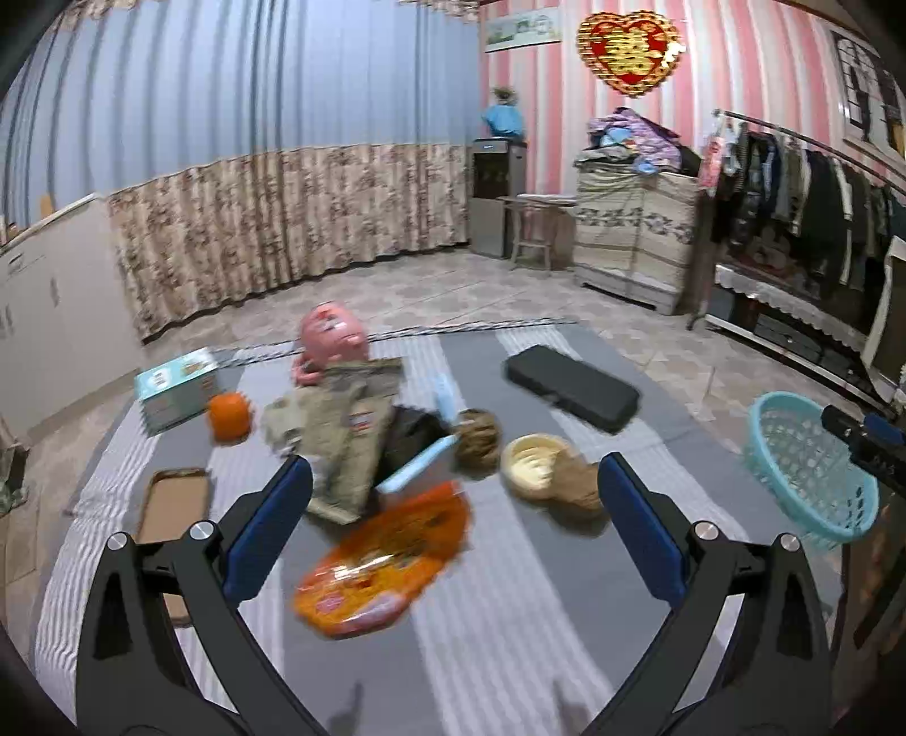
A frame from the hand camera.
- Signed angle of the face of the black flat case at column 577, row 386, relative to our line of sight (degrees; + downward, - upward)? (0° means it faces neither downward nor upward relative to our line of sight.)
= -56
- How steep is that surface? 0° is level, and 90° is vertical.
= 1°
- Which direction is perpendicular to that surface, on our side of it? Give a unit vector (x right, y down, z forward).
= [0.00, -0.84, -0.54]
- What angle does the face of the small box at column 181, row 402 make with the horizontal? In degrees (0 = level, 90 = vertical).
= 87°
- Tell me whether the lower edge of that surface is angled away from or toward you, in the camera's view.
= away from me
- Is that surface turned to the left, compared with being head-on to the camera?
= no
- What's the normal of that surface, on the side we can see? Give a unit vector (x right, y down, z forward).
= [0.75, 0.30, -0.58]
